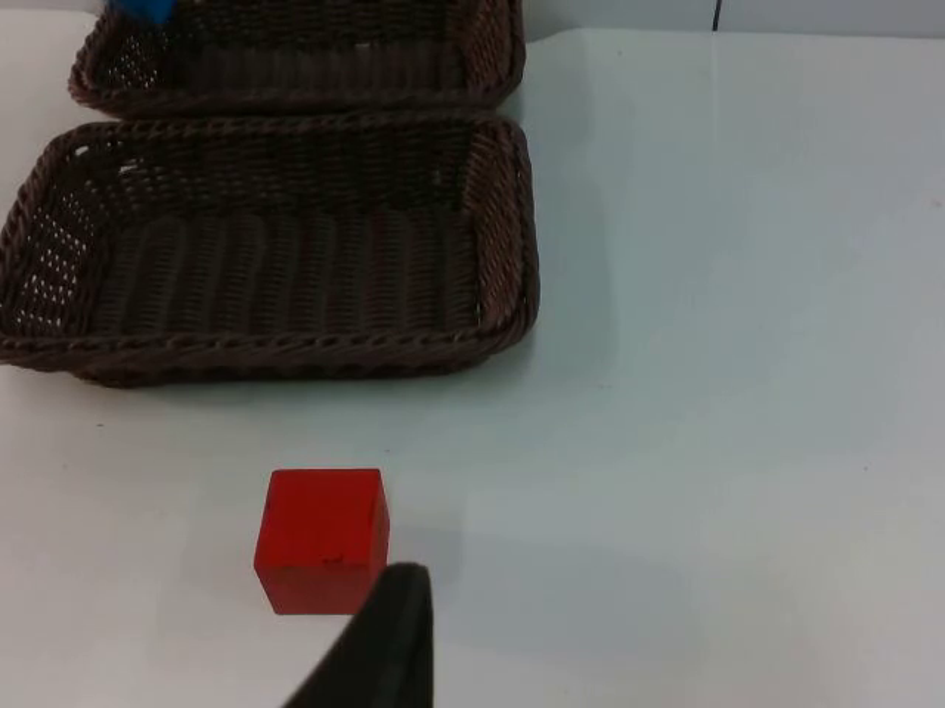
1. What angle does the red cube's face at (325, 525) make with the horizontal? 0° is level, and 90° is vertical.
1°
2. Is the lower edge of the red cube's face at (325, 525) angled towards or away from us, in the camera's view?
towards
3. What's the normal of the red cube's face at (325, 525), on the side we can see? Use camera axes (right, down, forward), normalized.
(-0.04, -0.65, -0.76)
